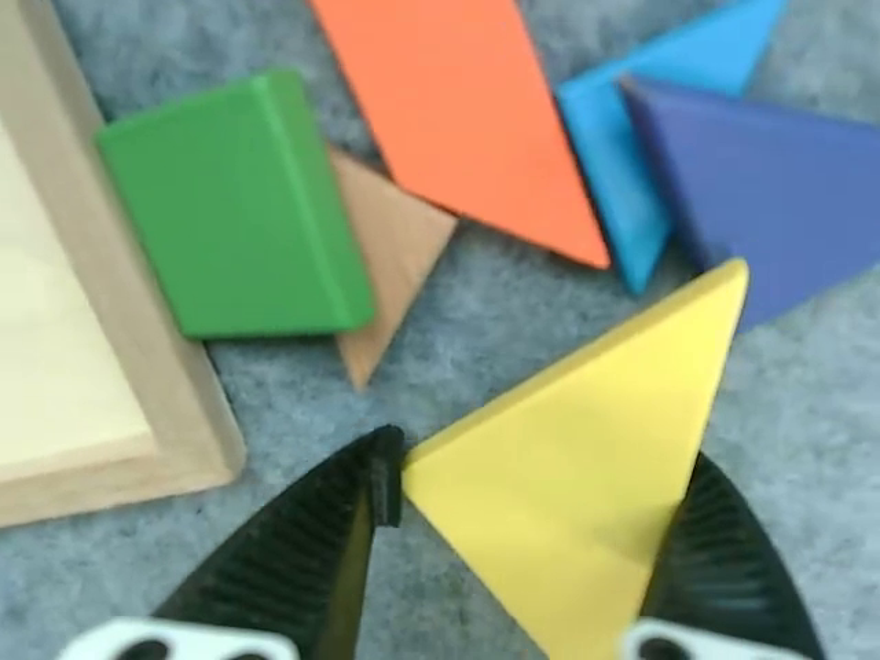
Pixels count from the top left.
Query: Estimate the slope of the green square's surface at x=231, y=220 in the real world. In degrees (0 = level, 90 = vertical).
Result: 21°
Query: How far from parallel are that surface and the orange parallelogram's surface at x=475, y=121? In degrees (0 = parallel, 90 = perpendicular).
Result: 20°
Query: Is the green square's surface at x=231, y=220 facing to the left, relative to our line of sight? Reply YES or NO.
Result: YES
